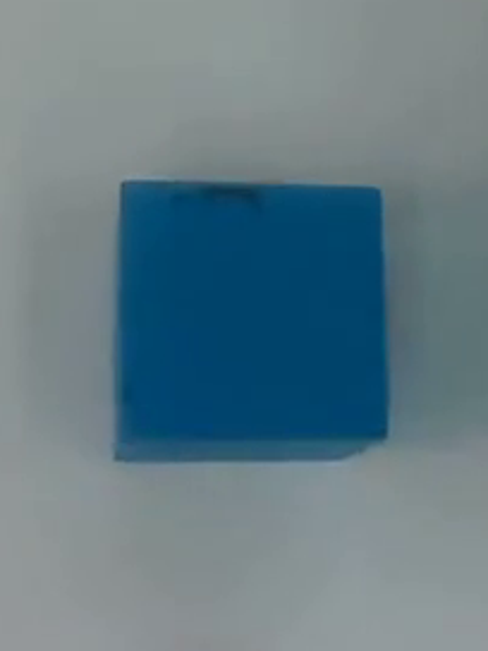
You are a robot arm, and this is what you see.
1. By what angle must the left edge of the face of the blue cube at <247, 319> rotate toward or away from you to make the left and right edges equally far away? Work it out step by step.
Normal (right, down, forward): x=0.10, y=-0.21, z=-0.97
Result: Turn it 6 degrees away from me
